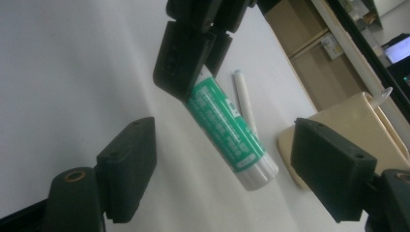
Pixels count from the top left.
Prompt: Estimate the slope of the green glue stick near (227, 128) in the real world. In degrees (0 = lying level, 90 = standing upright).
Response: 0 deg

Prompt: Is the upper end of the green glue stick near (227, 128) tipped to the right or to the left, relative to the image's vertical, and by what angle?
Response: 34 deg left

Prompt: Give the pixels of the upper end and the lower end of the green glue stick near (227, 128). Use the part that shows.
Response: (191, 74) and (265, 184)

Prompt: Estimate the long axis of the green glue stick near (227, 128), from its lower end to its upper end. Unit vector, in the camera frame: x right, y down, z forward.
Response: (-0.56, -0.83, 0.02)

